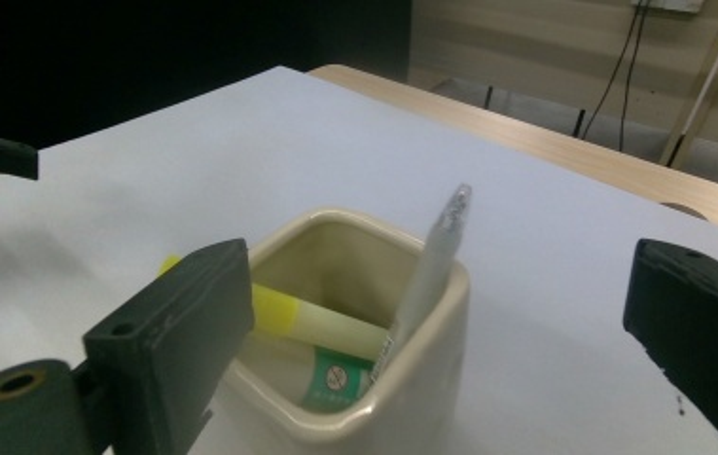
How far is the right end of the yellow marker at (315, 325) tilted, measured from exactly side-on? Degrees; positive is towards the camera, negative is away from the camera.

-34

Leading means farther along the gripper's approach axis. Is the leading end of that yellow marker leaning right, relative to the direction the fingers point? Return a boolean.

true

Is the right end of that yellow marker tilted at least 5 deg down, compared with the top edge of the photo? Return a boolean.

true

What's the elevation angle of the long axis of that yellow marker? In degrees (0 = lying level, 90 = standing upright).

46 deg

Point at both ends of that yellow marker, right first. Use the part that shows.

(382, 346) and (245, 303)

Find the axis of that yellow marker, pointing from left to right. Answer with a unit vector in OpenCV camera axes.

x=0.74, y=0.40, z=0.54

